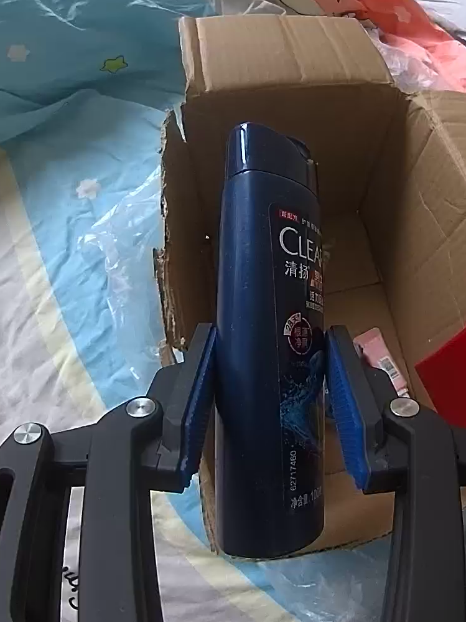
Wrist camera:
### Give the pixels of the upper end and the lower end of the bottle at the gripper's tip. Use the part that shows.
(x=273, y=122) and (x=268, y=558)

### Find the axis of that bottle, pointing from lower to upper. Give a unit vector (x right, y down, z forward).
[0.04, -0.98, 0.17]

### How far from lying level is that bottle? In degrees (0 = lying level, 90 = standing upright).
9 degrees

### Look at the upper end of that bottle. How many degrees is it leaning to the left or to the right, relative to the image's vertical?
right by 1 degree

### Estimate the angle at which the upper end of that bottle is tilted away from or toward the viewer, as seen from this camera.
away by 8 degrees

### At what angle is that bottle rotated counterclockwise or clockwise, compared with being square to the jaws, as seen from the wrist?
CW by 1 degree

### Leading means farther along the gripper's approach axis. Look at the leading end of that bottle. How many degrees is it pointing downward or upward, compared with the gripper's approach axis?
up by 54 degrees

